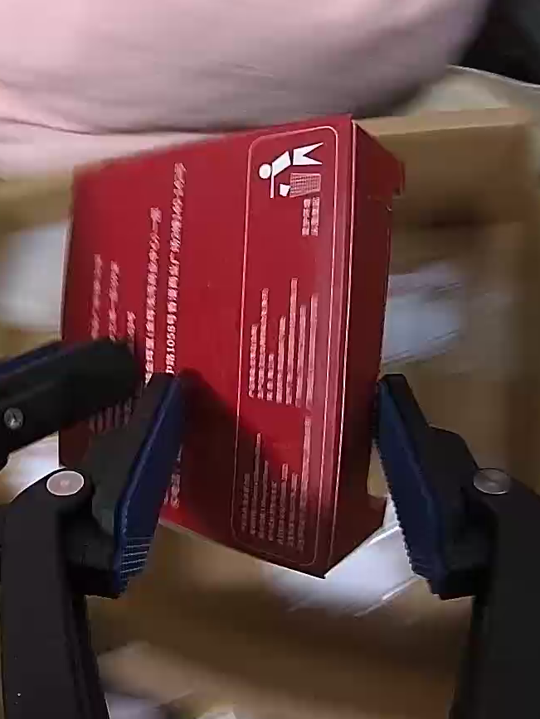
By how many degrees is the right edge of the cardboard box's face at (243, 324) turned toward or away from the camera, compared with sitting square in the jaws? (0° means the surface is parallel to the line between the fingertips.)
33° toward
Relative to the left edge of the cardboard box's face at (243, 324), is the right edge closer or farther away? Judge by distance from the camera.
closer
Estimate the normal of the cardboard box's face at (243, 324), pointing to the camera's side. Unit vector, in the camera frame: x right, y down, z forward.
x=-0.55, y=-0.06, z=-0.83
